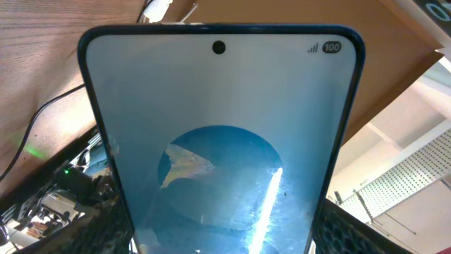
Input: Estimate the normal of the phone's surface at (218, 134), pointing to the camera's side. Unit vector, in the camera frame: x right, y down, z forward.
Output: x=-0.02, y=0.45, z=-0.89
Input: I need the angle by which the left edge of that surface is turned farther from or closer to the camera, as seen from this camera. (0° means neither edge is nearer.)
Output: Farther by 3°
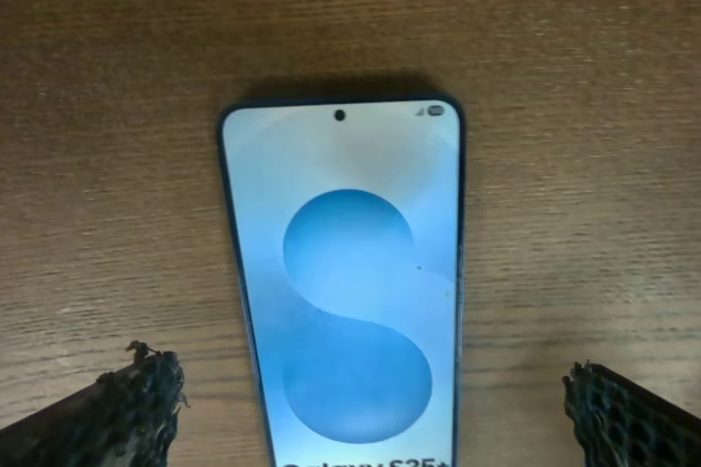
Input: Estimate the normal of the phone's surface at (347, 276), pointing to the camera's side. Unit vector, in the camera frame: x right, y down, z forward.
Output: x=-0.05, y=0.32, z=-0.95
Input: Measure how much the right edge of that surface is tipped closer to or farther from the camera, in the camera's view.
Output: Closer by 3°
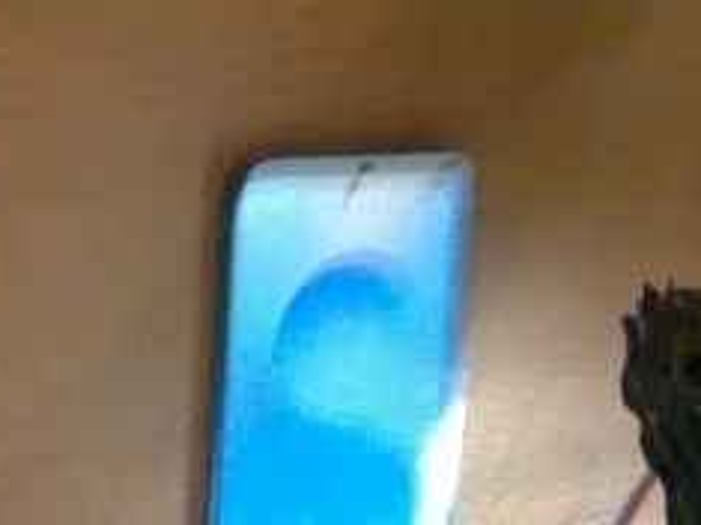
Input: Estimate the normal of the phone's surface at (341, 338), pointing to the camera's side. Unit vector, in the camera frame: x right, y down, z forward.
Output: x=0.51, y=0.32, z=-0.80
